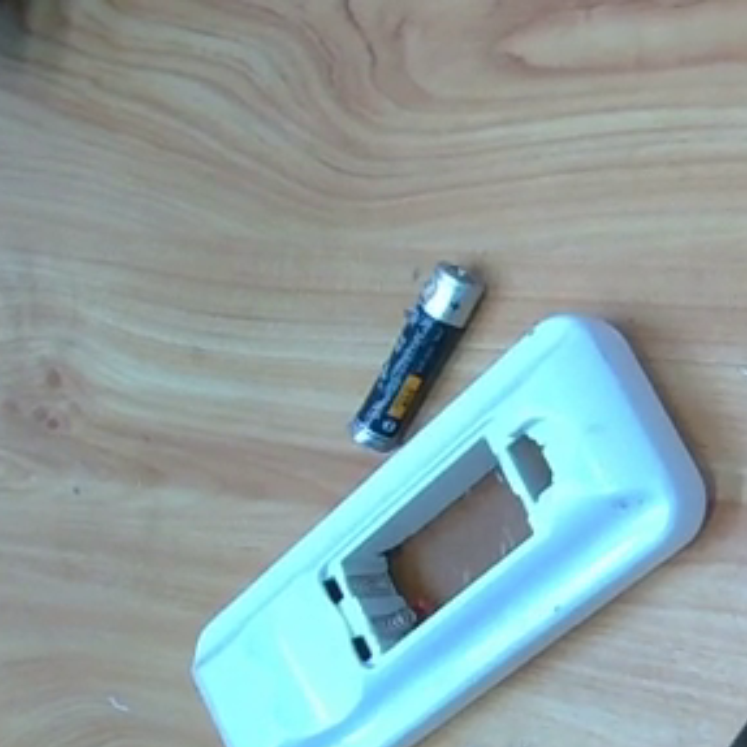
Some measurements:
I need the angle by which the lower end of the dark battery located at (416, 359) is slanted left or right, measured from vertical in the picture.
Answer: 29° left
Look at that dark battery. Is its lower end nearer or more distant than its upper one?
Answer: more distant
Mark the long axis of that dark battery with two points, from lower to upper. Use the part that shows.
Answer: (367, 448) and (466, 270)
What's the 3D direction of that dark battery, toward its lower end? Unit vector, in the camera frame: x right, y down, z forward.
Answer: x=-0.44, y=0.82, z=0.38
